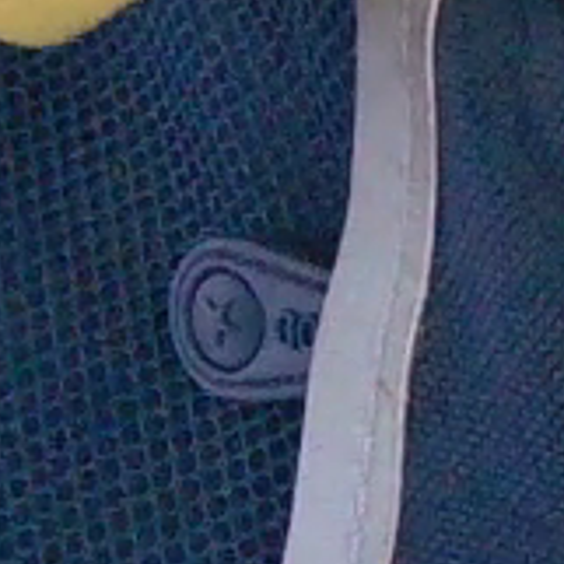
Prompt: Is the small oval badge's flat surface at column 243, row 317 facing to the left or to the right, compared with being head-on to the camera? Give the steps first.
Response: Normal (right, down, forward): x=-0.59, y=-0.16, z=-0.79
Result: To the left

